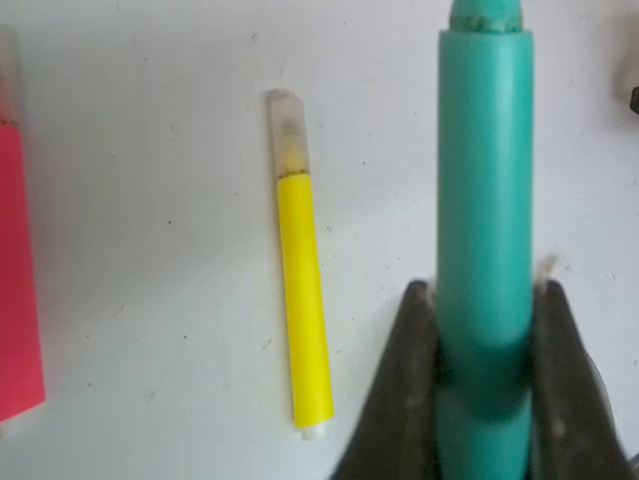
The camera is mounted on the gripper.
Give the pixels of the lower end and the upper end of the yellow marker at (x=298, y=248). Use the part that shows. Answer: (x=315, y=437) and (x=285, y=90)
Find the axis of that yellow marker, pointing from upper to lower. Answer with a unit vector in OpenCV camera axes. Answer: (0.16, 0.99, -0.05)
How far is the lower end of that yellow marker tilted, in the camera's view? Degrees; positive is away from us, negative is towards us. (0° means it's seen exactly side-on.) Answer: -3
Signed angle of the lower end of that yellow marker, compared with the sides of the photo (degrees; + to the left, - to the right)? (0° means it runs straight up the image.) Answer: -5
